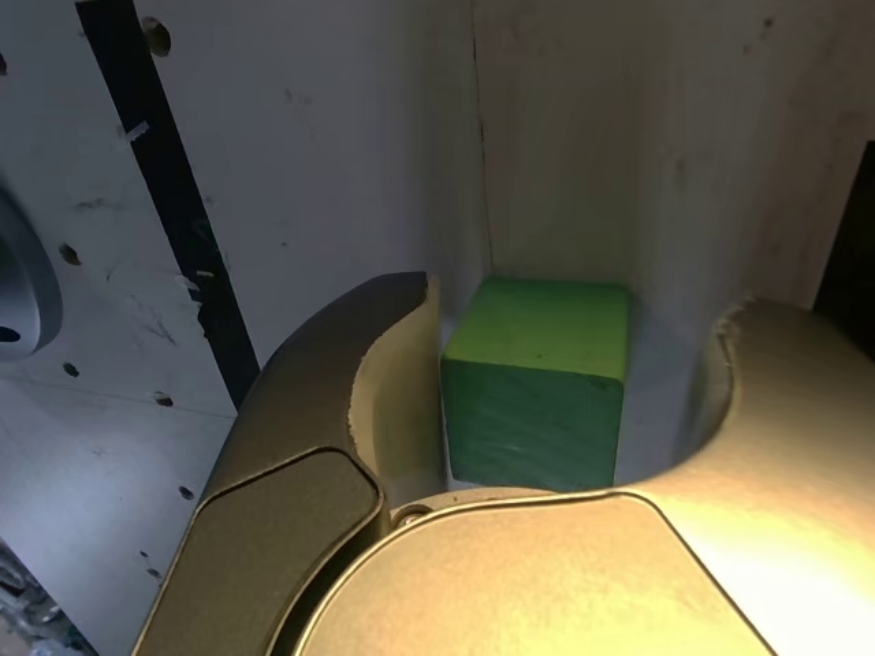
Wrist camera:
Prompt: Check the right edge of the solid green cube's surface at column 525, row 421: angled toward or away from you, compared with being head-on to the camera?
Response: Toward me.

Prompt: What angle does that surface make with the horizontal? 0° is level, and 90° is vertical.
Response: 3 deg.

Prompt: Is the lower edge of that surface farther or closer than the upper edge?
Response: Farther.

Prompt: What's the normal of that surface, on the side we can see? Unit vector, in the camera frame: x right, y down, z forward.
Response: (-0.31, 0.48, -0.82)

